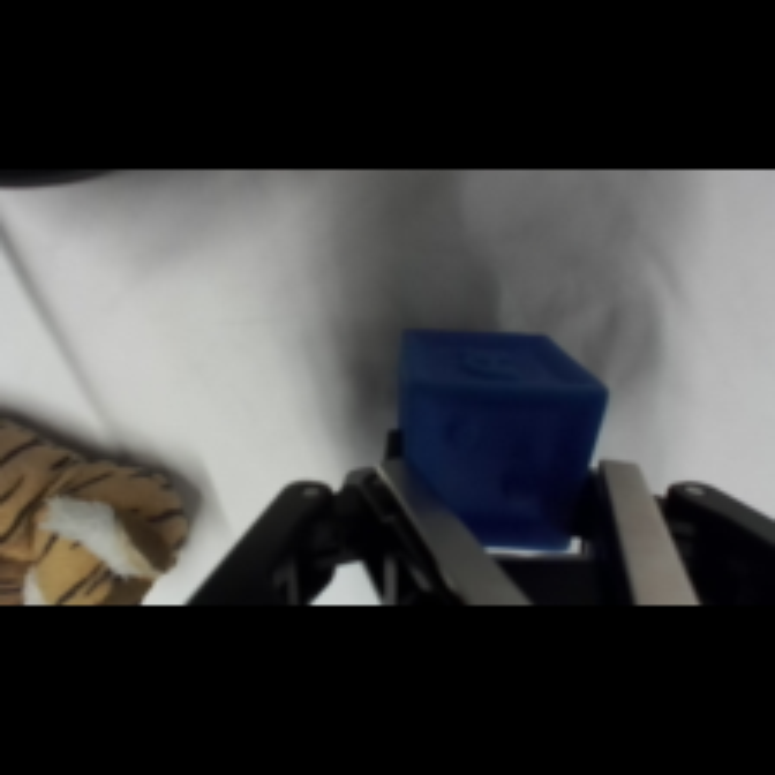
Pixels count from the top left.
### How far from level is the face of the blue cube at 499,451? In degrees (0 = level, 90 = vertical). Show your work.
Normal (right, down, forward): x=-0.06, y=0.30, z=-0.95
Up: x=-0.01, y=0.31, z=-0.95
Result: 3°

